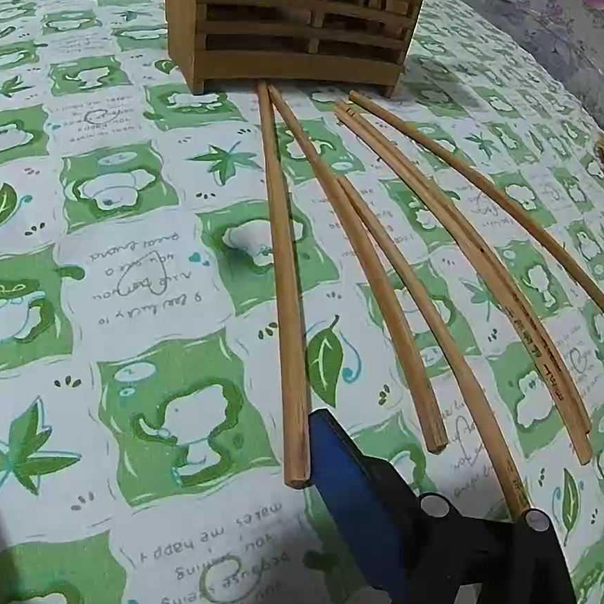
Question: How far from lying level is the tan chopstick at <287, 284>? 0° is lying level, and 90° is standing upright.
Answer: 1 degree.

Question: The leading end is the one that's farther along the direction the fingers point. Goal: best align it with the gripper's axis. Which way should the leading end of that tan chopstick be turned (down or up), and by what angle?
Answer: Turn it down by 42 degrees.

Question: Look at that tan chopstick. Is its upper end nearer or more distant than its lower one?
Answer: More distant.

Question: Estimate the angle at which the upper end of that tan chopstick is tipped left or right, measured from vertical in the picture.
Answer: Left by 5 degrees.

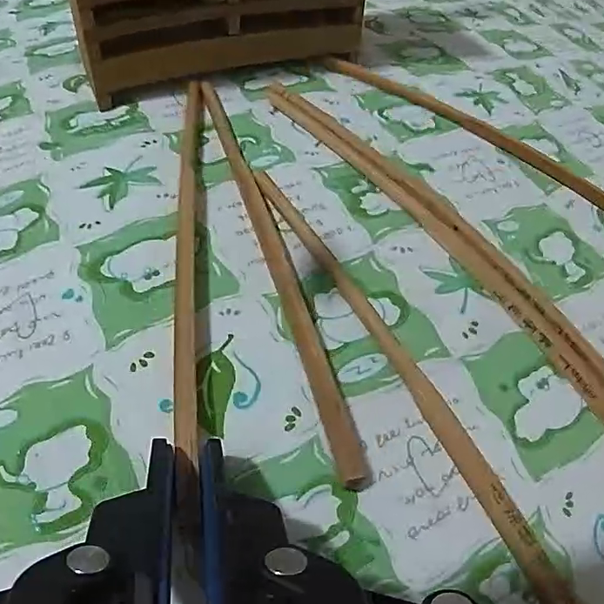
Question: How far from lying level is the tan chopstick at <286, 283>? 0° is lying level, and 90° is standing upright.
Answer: 1 degree.

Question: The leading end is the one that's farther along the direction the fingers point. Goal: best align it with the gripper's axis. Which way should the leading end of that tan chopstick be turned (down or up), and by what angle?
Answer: Turn it down by 37 degrees.

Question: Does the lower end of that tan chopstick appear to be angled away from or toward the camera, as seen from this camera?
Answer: Toward.

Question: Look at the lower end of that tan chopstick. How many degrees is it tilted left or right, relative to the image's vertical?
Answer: Right by 21 degrees.

